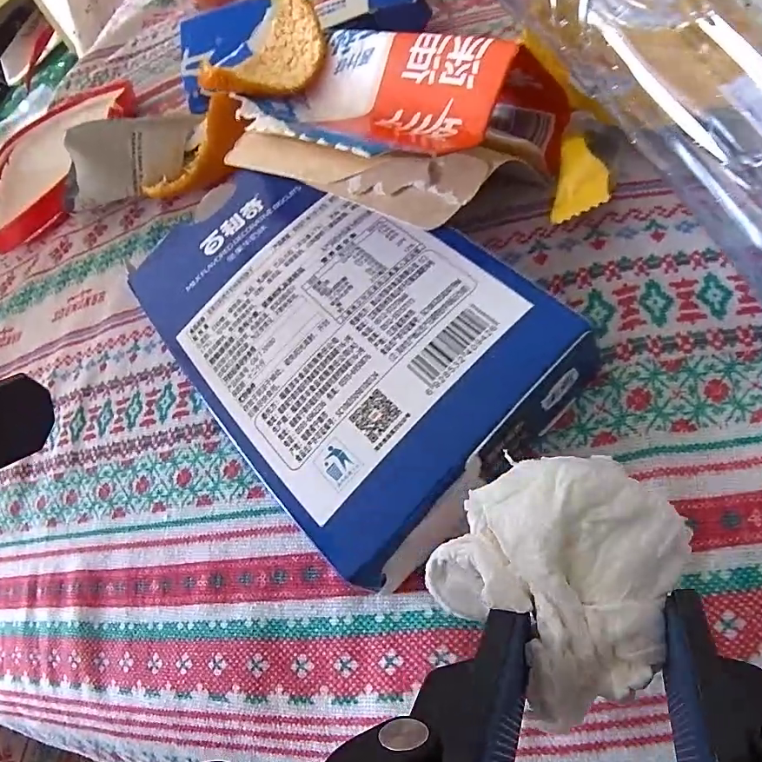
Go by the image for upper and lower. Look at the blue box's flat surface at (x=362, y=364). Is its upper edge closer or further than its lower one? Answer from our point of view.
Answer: Further.
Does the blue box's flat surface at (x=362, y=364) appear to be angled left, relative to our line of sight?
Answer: Yep.
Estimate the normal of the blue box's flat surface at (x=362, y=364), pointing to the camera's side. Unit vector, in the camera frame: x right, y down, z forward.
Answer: (-0.39, -0.44, -0.81)
